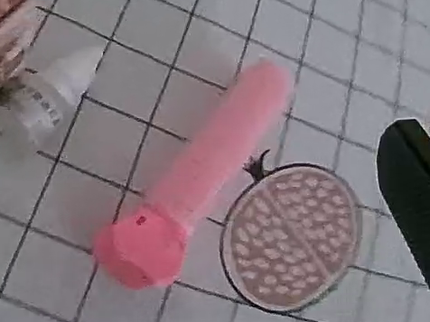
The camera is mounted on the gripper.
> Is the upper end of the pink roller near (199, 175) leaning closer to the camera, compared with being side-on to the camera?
No.
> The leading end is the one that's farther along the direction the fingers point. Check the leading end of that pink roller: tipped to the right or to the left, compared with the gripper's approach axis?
To the right.
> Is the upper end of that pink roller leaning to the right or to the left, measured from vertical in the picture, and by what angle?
To the right by 37 degrees.
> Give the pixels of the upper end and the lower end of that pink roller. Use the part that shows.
(278, 65) and (117, 280)
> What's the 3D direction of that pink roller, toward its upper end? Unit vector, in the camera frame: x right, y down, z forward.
(0.51, -0.72, 0.47)
